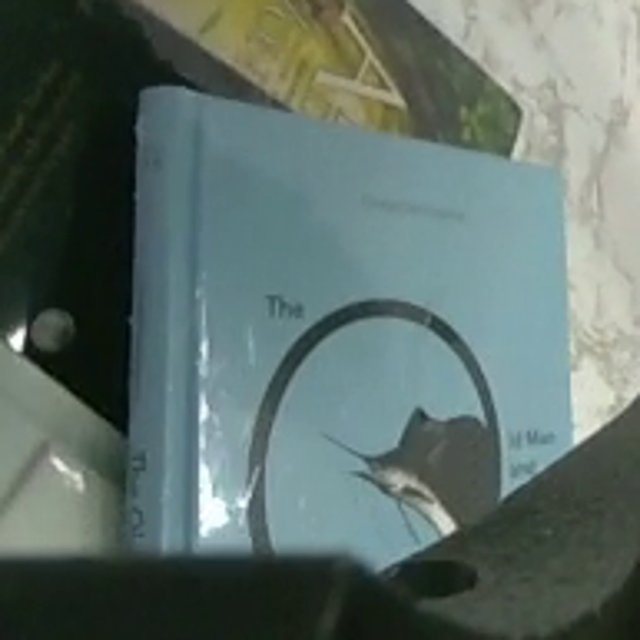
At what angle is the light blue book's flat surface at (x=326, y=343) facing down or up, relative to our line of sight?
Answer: Up by 5°
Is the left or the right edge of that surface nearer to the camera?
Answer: Left
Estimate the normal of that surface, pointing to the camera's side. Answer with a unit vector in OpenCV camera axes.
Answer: (0.68, -0.07, -0.73)
